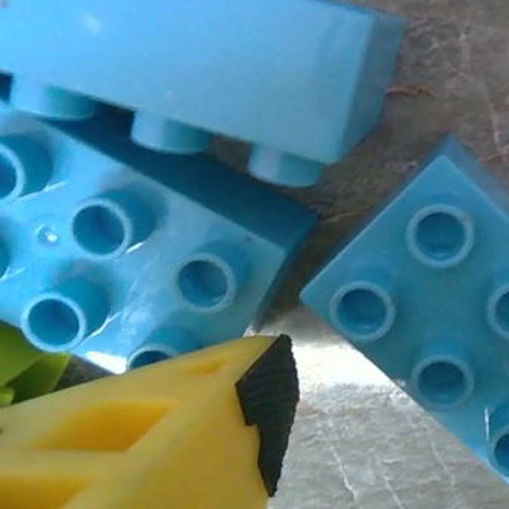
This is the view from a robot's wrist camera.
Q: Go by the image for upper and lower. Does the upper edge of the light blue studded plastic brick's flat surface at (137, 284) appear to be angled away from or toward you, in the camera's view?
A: Toward me.
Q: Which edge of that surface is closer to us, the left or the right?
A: The right edge.
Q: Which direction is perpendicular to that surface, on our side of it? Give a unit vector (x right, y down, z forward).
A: x=-0.33, y=0.34, z=-0.88
